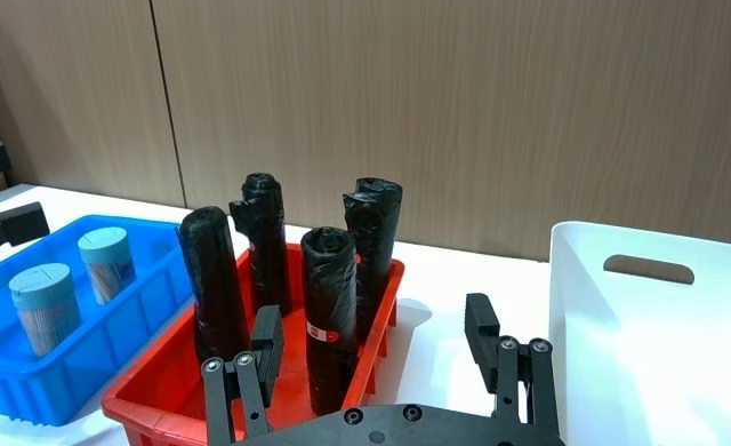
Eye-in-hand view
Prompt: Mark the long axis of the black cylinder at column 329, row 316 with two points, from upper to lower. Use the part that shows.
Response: column 328, row 228 and column 331, row 414

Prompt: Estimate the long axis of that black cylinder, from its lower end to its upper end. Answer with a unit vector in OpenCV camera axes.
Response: x=0.01, y=-0.90, z=-0.44

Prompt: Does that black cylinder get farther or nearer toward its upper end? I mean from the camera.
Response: nearer

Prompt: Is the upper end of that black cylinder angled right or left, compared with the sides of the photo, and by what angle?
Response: left by 1°

